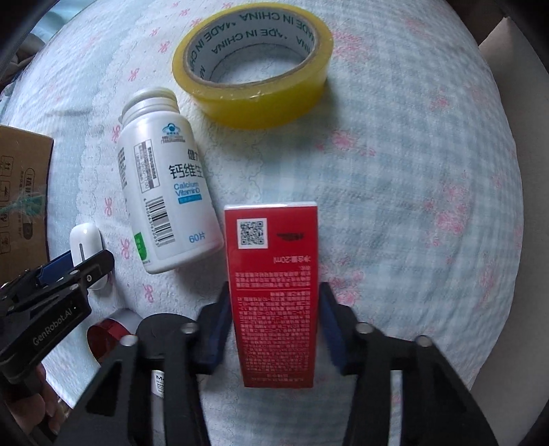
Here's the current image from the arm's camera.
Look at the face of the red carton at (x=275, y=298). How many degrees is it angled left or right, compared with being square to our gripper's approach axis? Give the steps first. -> Normal (right, down, forward): [-0.03, 0.07, -1.00]
Fingers: [0.00, -0.20, 0.98]
Result: 2 degrees left.
